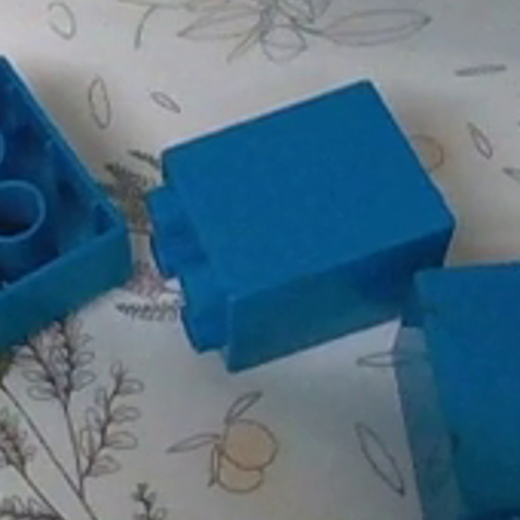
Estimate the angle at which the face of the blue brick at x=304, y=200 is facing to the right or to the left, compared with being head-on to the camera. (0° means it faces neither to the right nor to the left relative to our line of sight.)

4° right

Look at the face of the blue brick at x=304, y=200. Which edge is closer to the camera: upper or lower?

lower

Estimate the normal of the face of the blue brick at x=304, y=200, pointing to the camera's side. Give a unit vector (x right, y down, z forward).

[0.03, -0.46, -0.89]

